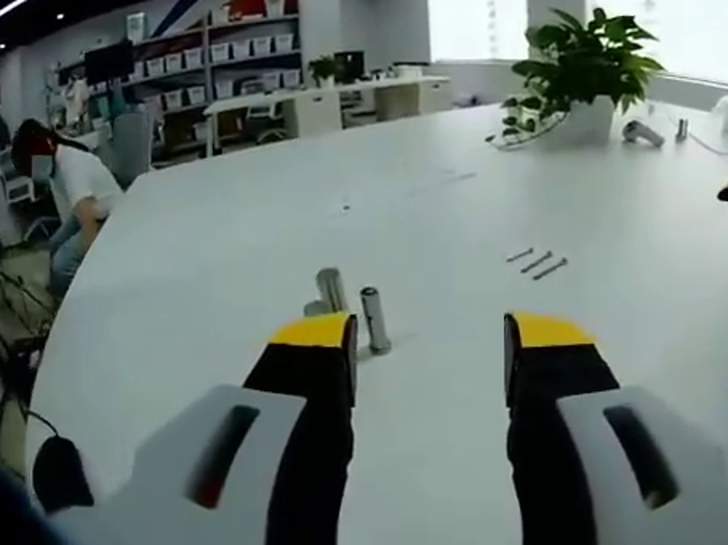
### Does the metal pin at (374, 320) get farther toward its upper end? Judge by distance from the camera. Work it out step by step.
Ends: upper (367, 287); lower (382, 353)
Axis, lower to upper (right, down, forward): x=-0.15, y=-0.82, z=-0.55
Result: no

